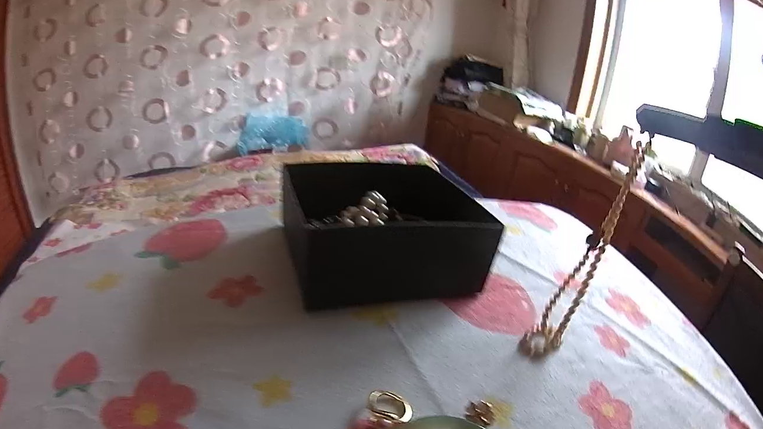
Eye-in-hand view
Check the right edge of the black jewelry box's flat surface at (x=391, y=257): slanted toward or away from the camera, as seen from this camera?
away
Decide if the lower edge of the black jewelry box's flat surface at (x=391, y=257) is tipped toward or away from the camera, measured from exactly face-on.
away
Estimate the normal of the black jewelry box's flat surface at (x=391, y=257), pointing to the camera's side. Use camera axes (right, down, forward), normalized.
x=0.32, y=0.42, z=-0.85
